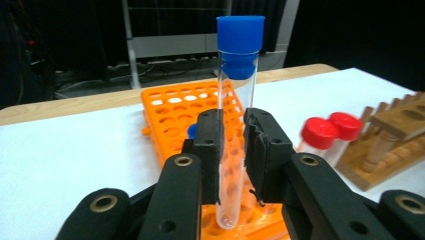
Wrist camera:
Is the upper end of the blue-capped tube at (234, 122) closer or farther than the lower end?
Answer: closer
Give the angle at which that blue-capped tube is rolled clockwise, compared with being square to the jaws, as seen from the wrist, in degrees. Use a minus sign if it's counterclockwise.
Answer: 1
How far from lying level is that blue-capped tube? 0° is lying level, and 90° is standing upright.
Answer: 83 degrees
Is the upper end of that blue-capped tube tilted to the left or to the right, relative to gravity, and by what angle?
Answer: 4 degrees left
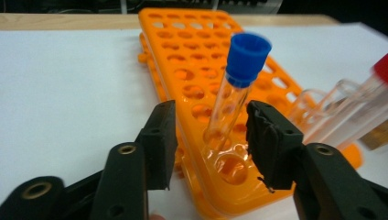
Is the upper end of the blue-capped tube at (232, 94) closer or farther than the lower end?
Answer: closer
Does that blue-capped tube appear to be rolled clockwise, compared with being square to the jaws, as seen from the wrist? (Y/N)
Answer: Y
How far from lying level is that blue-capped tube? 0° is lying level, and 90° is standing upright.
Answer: 85 degrees
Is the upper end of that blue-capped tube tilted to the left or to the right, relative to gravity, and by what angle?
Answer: 1 degree left
